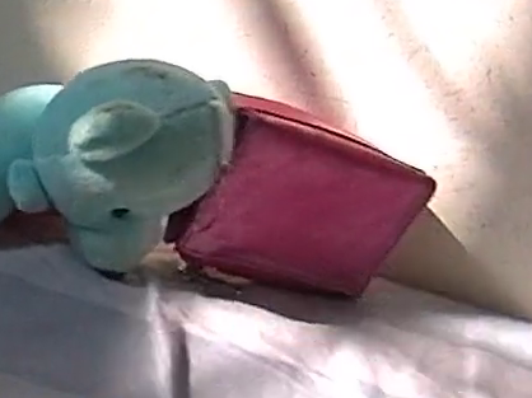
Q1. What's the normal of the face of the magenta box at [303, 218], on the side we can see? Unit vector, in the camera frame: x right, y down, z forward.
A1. [0.35, 0.54, -0.76]

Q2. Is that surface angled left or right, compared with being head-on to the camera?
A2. right

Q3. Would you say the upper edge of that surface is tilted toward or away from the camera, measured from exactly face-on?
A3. toward the camera

